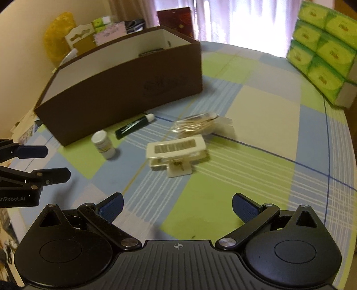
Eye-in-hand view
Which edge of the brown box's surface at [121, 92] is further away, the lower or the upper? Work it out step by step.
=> Normal (right, down, forward): (0.36, 0.73, -0.58)
Result: Lower.
